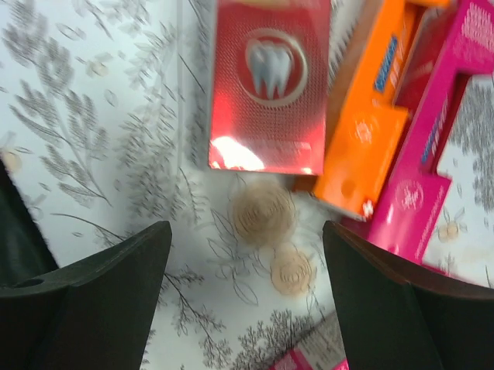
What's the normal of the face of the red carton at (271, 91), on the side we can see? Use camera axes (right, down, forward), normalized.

(0.15, 0.04, -0.99)

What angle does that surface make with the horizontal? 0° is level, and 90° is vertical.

2 degrees

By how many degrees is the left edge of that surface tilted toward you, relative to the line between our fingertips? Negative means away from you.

9

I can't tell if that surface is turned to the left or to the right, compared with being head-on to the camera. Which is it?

Right

